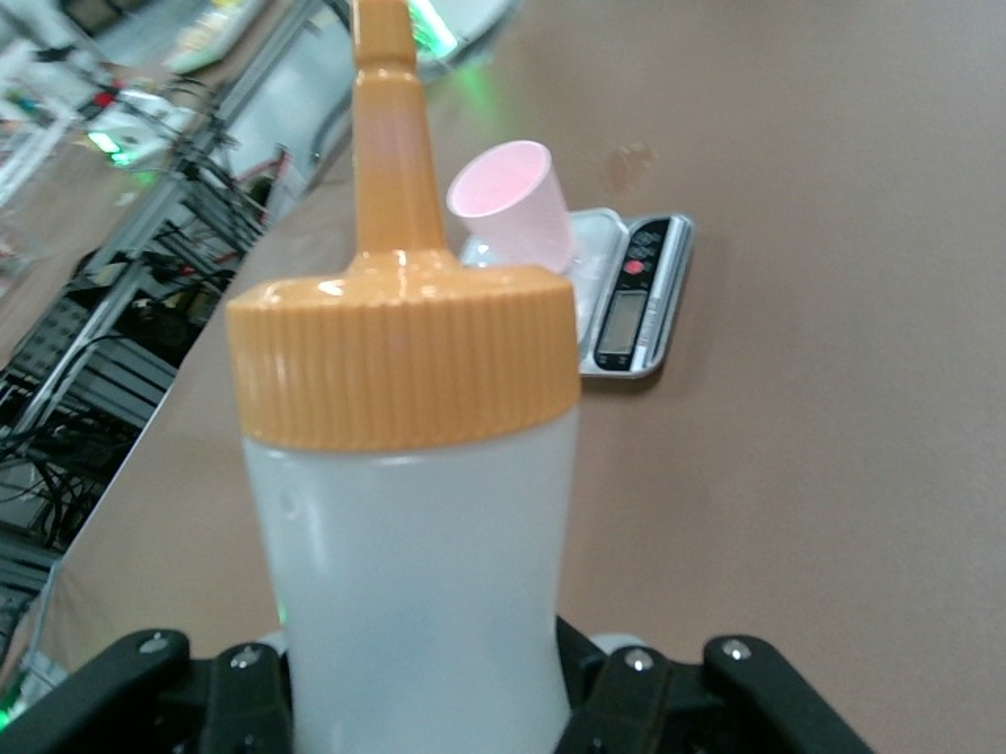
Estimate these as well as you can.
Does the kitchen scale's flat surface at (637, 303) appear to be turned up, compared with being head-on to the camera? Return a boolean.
true

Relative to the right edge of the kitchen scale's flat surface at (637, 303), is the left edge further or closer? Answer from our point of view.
further

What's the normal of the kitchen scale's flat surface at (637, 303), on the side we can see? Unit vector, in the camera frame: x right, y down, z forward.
x=-0.44, y=-0.52, z=-0.73

